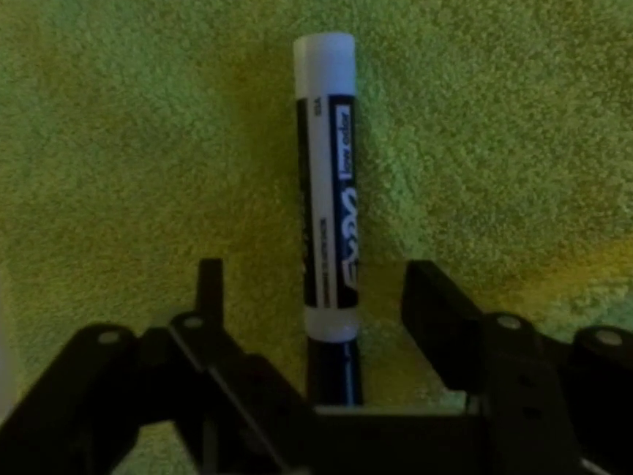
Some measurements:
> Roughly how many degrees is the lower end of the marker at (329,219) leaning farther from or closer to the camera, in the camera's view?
farther from the camera by 5 deg
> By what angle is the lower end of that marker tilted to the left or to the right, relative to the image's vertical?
to the right by 2 deg
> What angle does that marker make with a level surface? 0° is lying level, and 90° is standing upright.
3 deg
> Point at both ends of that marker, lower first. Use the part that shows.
(337,408) and (321,33)
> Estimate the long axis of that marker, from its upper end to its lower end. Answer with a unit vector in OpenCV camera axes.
(0.04, 0.99, 0.10)
